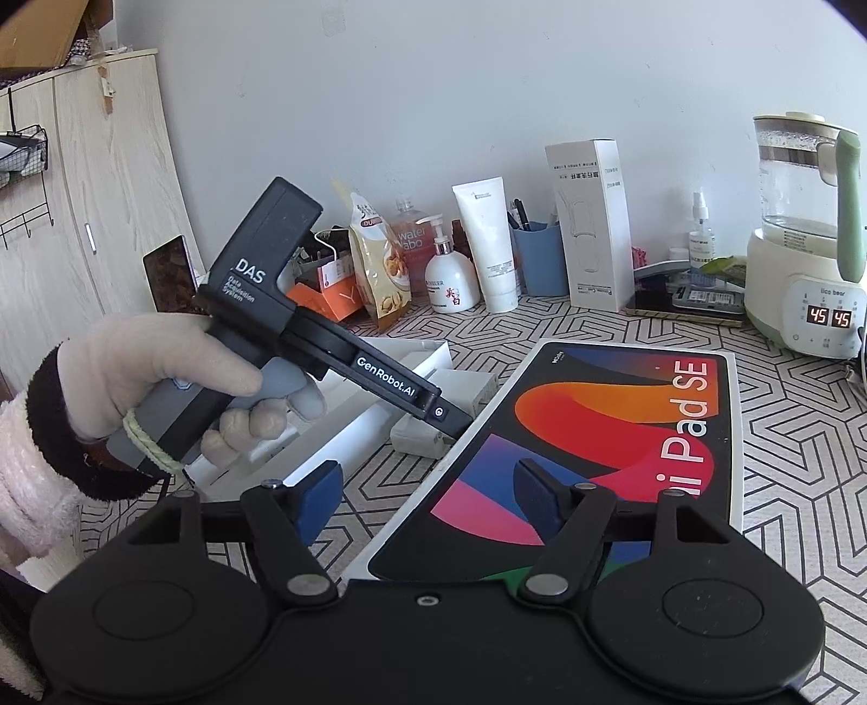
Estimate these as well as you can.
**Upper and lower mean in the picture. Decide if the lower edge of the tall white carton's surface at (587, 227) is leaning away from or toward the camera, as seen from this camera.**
Away.

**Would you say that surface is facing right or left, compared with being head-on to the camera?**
Left.

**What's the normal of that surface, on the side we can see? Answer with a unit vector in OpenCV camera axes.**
[-0.72, 0.44, -0.54]

